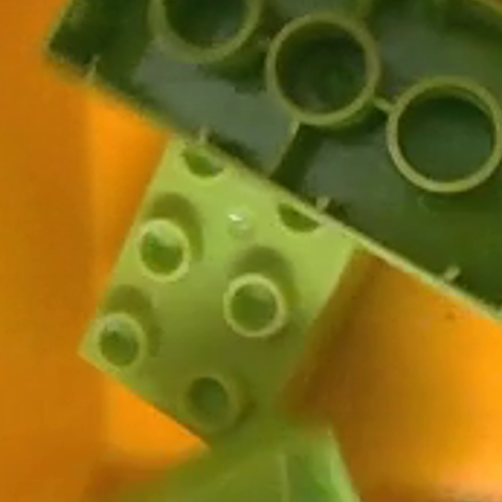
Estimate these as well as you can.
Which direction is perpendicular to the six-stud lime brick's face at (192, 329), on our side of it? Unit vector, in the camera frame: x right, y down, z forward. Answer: x=-0.40, y=0.16, z=-0.90
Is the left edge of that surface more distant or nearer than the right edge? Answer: more distant
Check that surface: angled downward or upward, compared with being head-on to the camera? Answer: down
